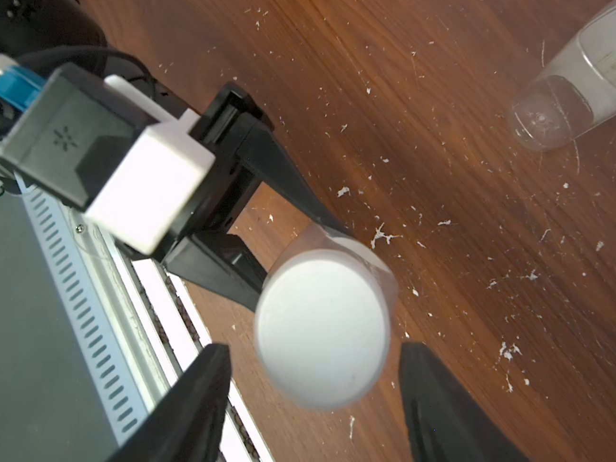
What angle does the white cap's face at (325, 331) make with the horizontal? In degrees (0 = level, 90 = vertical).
15°

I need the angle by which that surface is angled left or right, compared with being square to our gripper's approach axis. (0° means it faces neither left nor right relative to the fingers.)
left by 2°

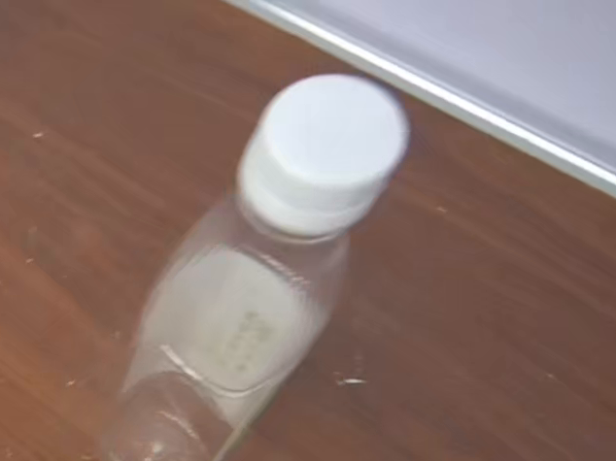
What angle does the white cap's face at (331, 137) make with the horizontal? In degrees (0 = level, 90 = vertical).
18°

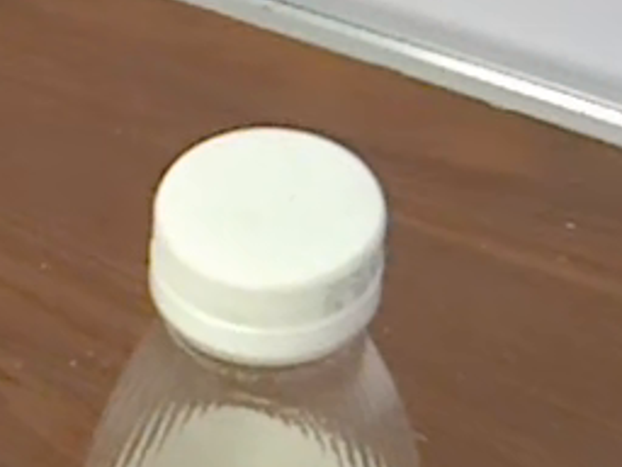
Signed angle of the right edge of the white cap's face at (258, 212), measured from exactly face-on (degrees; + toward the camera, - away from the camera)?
-1

